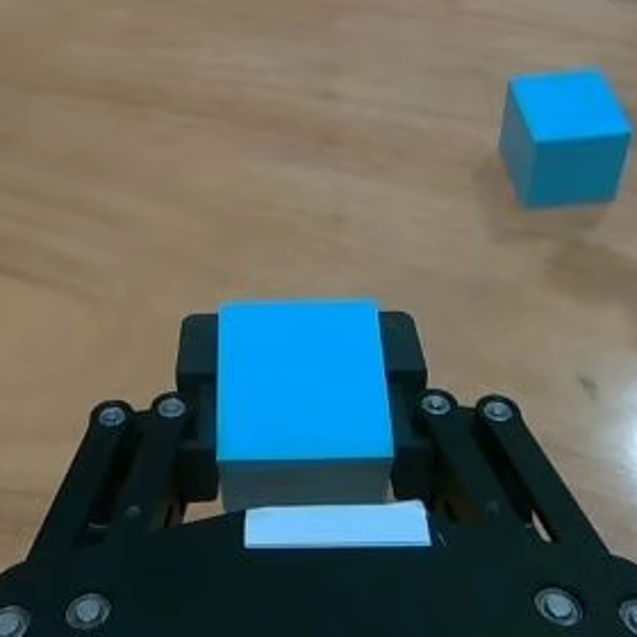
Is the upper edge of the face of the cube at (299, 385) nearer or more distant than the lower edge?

More distant

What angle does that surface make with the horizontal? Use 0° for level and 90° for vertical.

8°

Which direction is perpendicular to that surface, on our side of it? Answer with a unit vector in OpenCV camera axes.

x=-0.02, y=-0.67, z=-0.74

